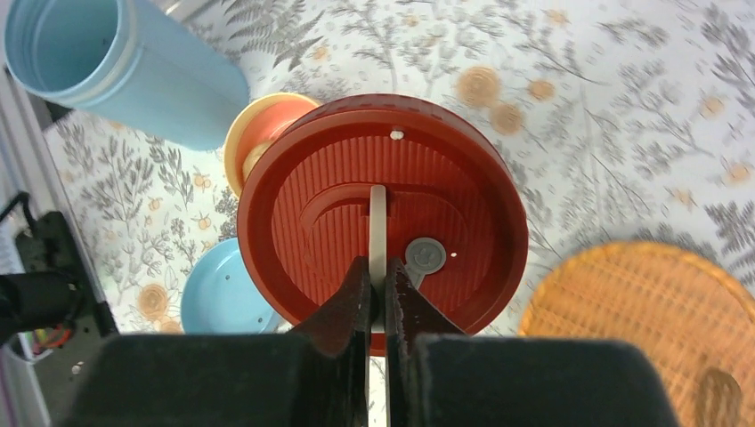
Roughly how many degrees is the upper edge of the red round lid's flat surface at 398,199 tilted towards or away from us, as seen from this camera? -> 23 degrees towards.
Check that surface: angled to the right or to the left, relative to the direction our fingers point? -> Left.
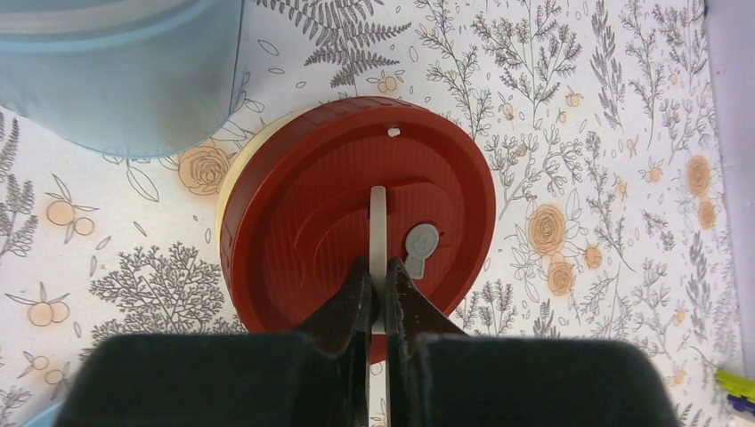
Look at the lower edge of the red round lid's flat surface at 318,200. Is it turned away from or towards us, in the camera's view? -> Away.
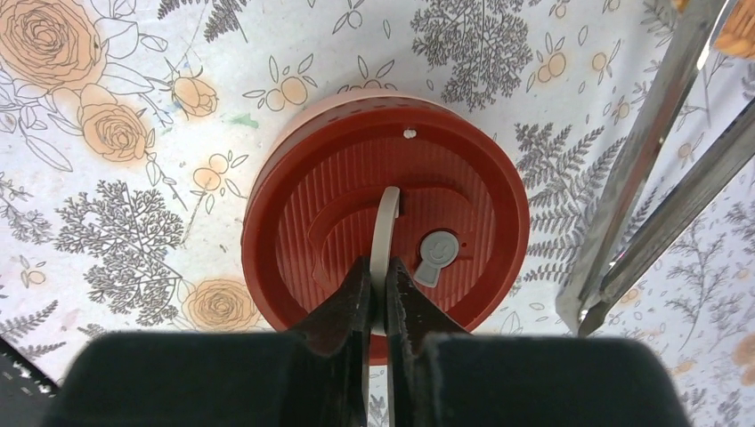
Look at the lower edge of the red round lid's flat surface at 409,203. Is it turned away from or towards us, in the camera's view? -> Away.
